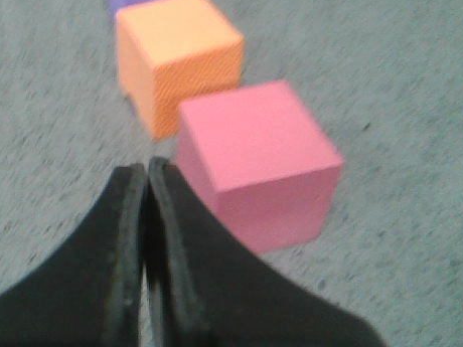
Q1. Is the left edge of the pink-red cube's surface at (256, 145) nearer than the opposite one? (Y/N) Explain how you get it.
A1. Normal (right, down, forward): x=0.08, y=-0.63, z=-0.77
Result: Y

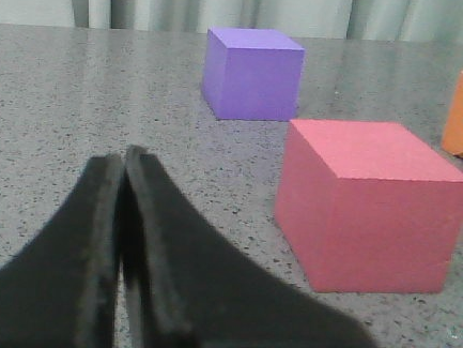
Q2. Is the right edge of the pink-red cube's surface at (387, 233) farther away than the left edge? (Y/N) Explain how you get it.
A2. Normal (right, down, forward): x=0.20, y=0.50, z=-0.84
Result: Y

